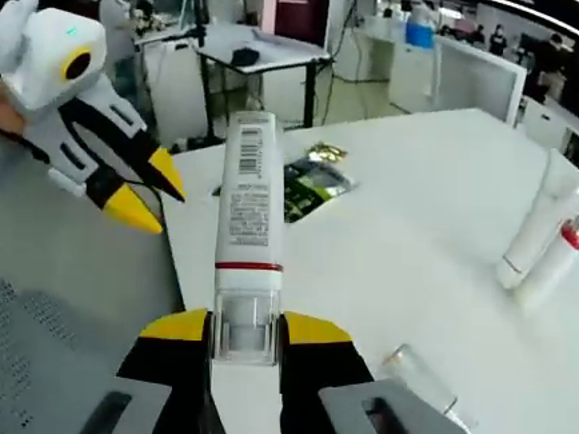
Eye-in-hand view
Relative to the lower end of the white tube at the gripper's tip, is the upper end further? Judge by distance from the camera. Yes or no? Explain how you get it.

Ends: upper <252, 112>; lower <246, 363>
Axis, lower to upper (right, down, forward): x=-0.03, y=-0.94, z=0.34
Result: yes

